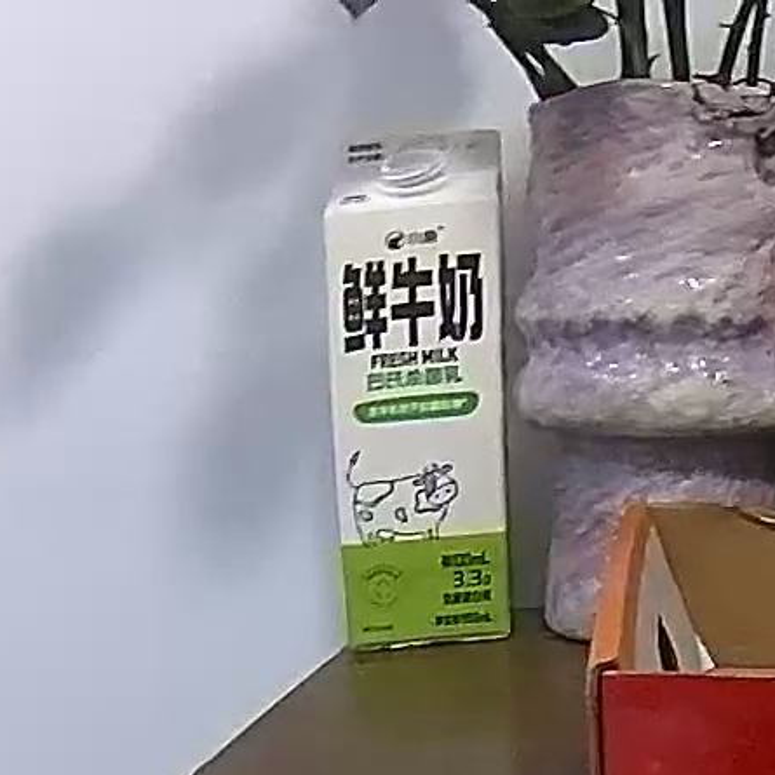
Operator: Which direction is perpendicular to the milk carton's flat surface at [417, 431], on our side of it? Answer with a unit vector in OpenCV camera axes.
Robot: (-0.13, 0.05, -0.99)
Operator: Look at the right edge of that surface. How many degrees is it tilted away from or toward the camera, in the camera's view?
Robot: 6 degrees toward.
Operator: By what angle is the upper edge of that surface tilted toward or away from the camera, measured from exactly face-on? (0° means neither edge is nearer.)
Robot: 5 degrees toward.
